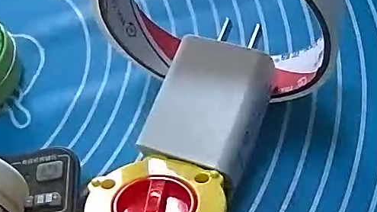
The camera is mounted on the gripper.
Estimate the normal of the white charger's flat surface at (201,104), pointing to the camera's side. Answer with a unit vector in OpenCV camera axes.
[-0.26, -0.43, -0.86]
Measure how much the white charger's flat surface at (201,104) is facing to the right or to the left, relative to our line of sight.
to the left by 16°
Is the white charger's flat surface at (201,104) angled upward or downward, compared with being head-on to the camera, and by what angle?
upward by 26°
